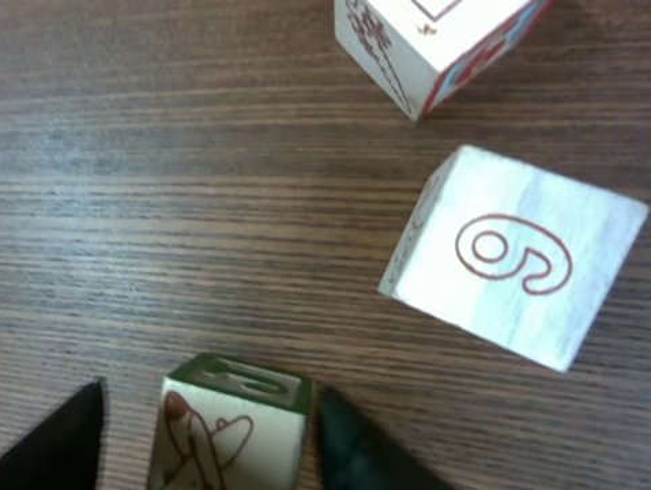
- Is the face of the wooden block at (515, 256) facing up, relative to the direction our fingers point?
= yep
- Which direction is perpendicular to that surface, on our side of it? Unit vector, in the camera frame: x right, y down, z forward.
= [-0.03, -0.05, -1.00]
